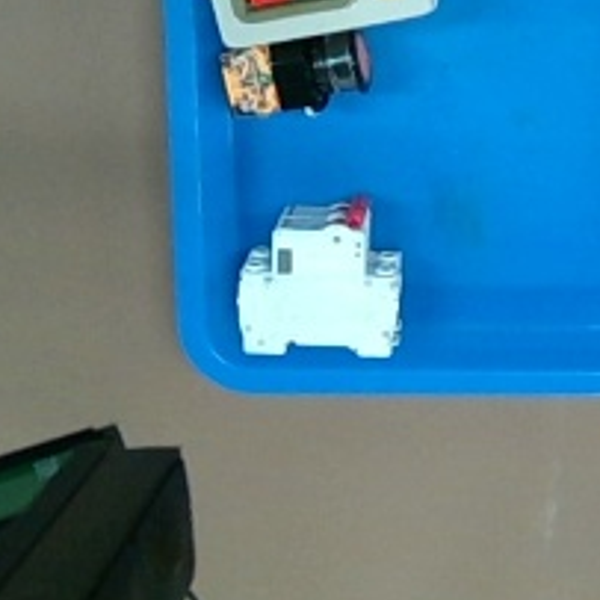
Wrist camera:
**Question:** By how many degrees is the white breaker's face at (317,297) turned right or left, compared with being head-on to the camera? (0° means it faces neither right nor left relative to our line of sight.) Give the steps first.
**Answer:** Normal (right, down, forward): (-0.13, 0.37, -0.92)
Result: left by 7°

